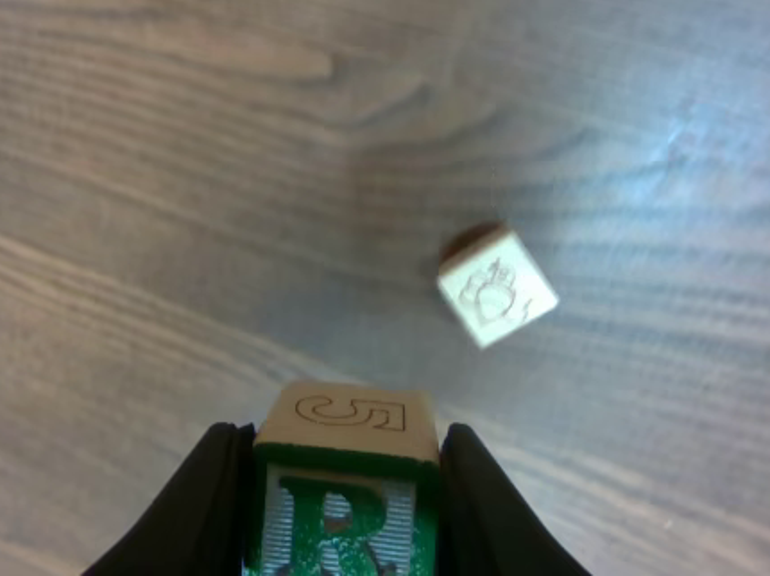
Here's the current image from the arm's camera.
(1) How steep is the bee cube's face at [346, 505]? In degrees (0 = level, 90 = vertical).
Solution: 12°
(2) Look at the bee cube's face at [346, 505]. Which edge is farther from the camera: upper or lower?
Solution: lower
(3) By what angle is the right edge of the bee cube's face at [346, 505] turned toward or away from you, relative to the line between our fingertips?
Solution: toward by 6°
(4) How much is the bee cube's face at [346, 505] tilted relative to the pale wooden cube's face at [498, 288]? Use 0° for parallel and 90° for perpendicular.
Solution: 12°
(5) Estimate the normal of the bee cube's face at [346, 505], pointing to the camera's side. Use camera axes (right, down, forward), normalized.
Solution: x=0.00, y=0.08, z=-1.00
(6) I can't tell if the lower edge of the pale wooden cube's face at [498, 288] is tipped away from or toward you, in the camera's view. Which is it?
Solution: away
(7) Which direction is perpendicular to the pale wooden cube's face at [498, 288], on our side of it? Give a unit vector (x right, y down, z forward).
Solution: x=-0.14, y=0.22, z=-0.96
